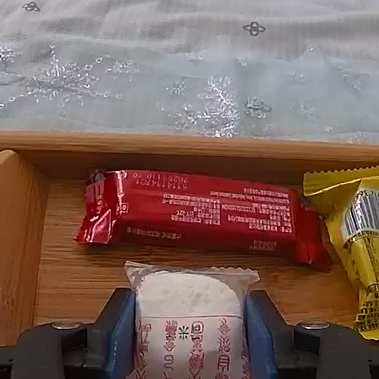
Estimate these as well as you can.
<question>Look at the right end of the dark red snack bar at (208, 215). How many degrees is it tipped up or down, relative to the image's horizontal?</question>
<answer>7 degrees down.</answer>
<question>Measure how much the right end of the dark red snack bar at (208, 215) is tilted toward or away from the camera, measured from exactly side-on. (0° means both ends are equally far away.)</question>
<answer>6 degrees away from the camera.</answer>
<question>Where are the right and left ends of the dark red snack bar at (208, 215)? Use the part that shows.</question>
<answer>(334, 230) and (81, 198)</answer>
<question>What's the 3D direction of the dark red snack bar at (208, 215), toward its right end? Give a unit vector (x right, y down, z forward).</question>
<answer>[0.99, 0.13, 0.05]</answer>
